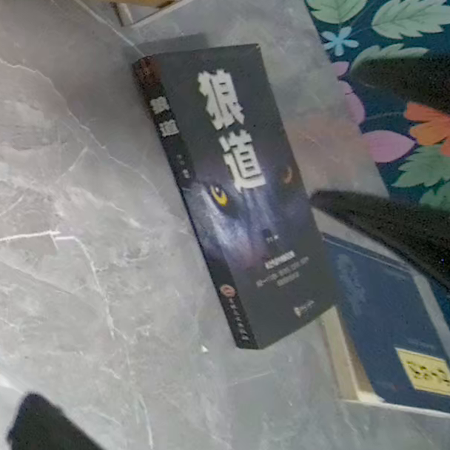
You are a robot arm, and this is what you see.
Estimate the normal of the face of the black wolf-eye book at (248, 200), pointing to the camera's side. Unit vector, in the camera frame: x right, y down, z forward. [0.88, -0.17, -0.44]
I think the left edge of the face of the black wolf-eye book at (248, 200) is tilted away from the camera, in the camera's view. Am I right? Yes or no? no
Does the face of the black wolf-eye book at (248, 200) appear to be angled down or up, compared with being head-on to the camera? up
